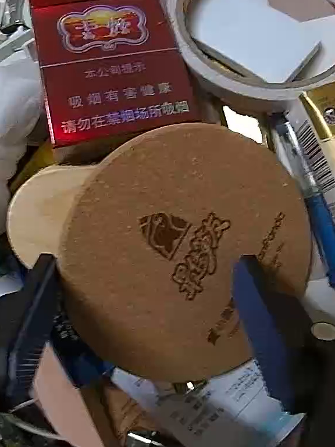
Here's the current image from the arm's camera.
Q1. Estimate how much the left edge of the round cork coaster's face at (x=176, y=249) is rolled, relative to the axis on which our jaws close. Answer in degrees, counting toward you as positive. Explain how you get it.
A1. Normal (right, down, forward): (0.21, 0.21, -0.96)
Line between the fingertips: (1.00, 0.00, 0.05)
Result: 9

